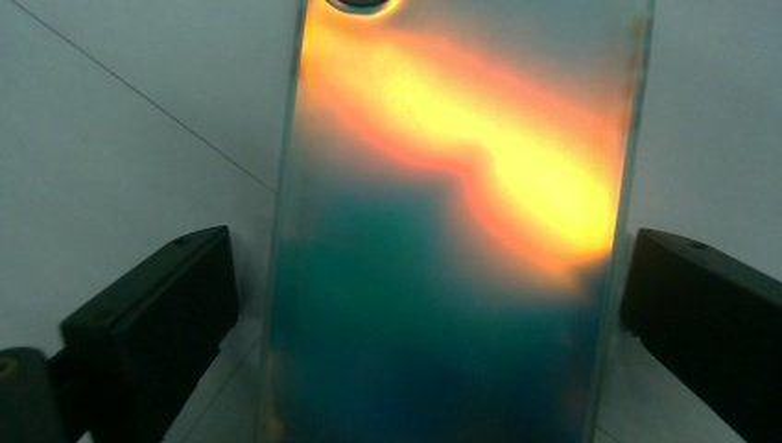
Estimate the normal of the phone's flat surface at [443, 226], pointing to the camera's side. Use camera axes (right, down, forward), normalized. [-0.04, 0.03, -1.00]
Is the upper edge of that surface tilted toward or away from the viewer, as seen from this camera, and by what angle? 2° toward the viewer
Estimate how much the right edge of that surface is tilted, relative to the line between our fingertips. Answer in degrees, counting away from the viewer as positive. -2
